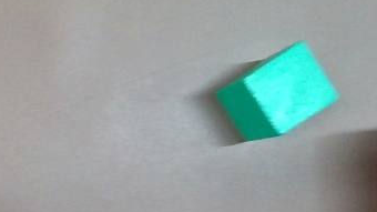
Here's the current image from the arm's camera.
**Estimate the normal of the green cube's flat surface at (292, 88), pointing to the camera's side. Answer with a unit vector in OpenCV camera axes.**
(0.32, -0.16, -0.93)

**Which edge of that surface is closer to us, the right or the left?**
the left edge

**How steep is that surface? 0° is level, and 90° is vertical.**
2°

